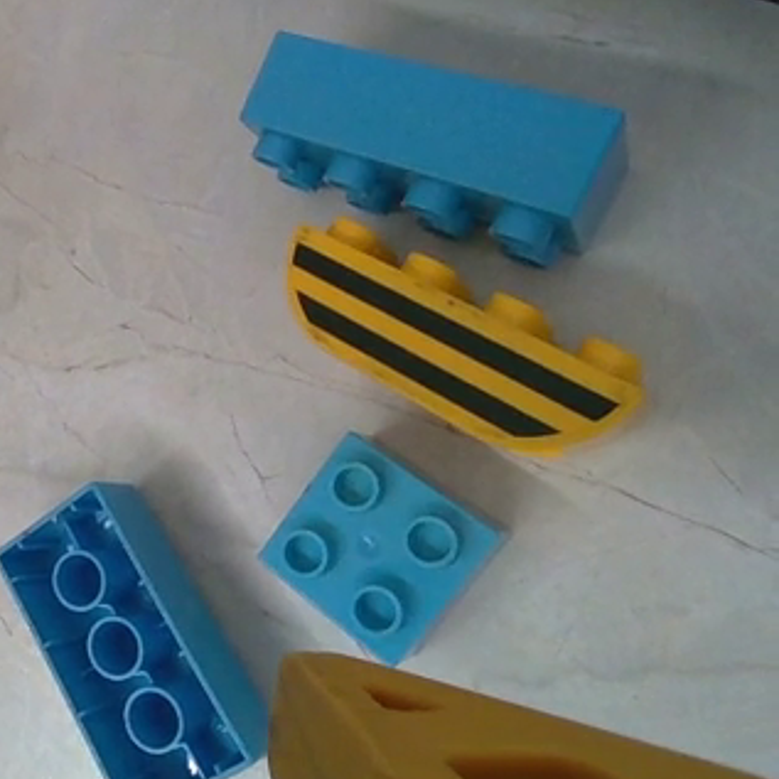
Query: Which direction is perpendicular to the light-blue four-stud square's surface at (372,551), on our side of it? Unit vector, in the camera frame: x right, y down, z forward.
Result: [-0.19, -0.13, -0.97]
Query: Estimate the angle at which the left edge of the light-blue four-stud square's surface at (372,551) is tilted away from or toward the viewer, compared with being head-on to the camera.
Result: 12 degrees away from the viewer
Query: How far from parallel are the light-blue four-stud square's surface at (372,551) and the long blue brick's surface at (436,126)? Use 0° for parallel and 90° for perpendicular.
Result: 2 degrees
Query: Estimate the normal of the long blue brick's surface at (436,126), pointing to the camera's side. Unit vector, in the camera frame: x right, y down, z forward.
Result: [-0.21, -0.09, -0.97]
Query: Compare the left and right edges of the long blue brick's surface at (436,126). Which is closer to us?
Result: The right edge
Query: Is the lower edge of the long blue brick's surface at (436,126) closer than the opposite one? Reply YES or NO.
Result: YES
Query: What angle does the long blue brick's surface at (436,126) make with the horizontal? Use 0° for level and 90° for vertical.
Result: 1 degree
